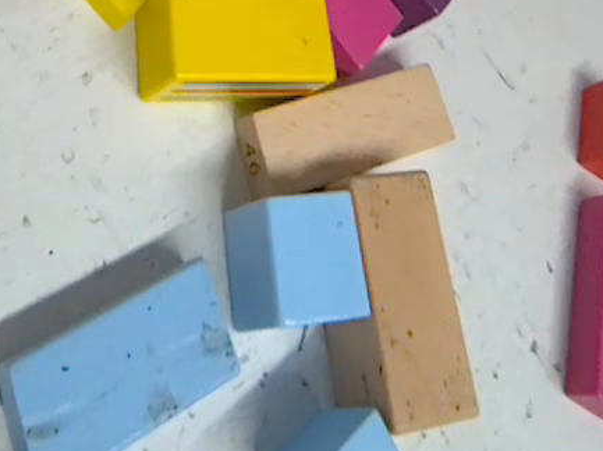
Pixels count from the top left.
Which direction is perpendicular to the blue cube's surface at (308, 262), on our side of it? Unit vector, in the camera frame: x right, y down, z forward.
x=0.51, y=-0.12, z=-0.85

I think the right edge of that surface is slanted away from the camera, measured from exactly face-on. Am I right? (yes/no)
Yes

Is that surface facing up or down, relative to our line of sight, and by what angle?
6 deg up

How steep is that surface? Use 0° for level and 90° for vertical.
2 deg

